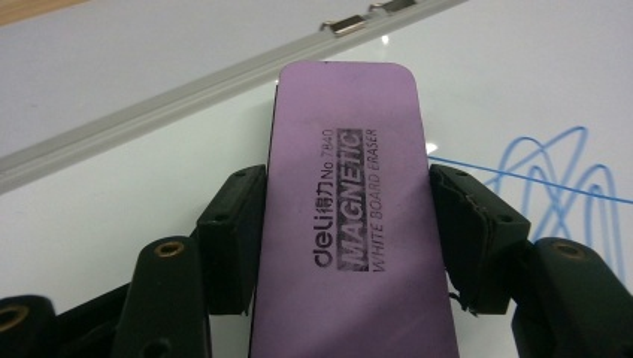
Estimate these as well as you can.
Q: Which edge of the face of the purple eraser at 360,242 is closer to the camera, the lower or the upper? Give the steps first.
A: Normal (right, down, forward): [0.02, -0.42, -0.91]
Result: The lower edge
